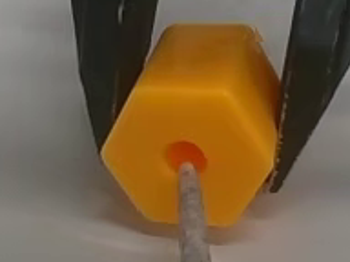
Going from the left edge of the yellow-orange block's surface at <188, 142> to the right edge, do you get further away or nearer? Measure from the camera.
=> Nearer.
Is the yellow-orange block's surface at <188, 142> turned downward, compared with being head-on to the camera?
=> Yes.
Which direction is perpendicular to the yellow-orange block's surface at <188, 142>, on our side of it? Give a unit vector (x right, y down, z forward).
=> [-0.17, 0.49, -0.86]
